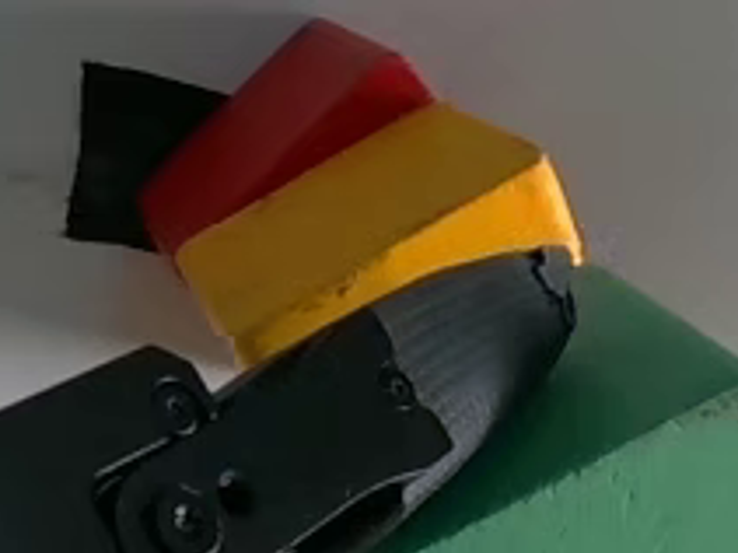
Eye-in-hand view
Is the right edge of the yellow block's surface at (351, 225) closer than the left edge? Yes
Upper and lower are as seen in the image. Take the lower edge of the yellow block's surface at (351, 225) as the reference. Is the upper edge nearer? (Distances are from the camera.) No
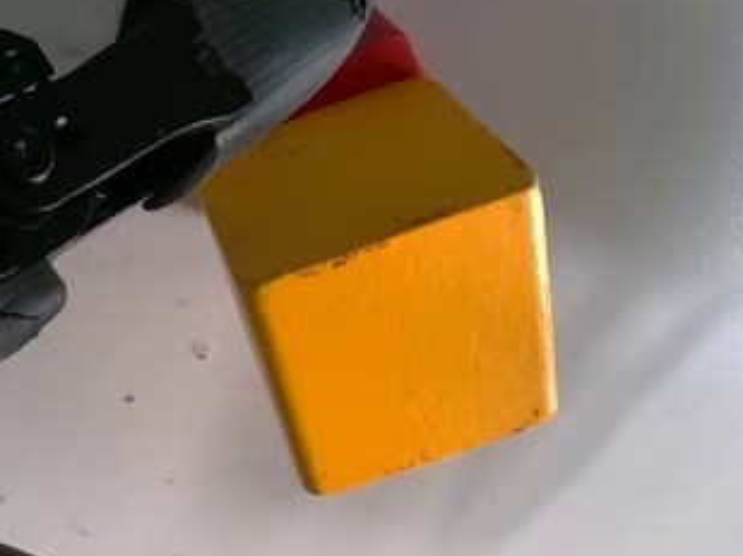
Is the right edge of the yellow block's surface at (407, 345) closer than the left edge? No
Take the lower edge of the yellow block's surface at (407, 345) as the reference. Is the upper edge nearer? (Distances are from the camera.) Yes
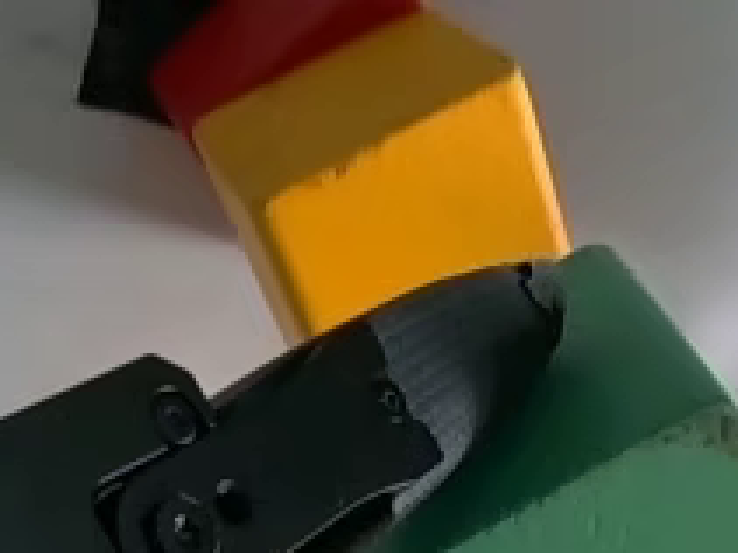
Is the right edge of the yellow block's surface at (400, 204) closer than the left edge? No
